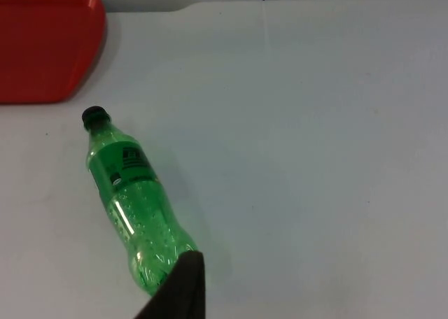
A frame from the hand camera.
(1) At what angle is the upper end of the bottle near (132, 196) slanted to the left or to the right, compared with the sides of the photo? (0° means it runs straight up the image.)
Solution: 24 degrees left
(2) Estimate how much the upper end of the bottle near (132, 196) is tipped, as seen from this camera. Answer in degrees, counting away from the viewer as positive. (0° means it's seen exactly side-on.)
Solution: 39
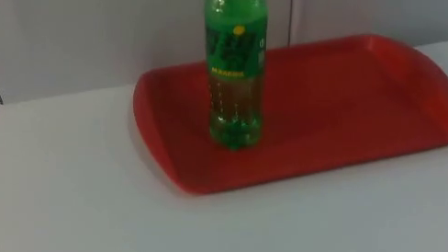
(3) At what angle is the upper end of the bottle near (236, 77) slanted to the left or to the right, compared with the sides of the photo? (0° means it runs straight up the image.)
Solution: 1 degree right
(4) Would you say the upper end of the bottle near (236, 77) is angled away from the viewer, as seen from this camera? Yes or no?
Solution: No
